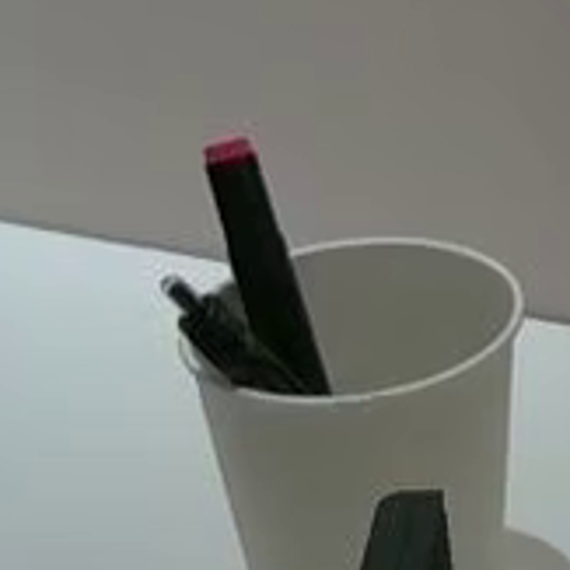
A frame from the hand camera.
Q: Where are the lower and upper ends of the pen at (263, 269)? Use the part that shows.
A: (308, 396) and (219, 141)
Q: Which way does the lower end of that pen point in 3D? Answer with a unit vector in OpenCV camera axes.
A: [0.33, 0.94, 0.02]
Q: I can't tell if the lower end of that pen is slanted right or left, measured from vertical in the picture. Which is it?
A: right
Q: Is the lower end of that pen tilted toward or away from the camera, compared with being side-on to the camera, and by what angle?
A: away by 1°
